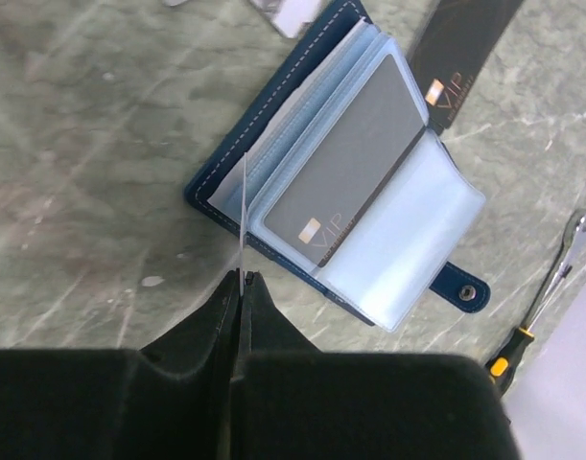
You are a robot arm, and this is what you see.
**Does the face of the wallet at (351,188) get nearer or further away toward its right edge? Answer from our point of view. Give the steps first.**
Normal (right, down, forward): x=0.57, y=0.38, z=-0.73
Result: further away

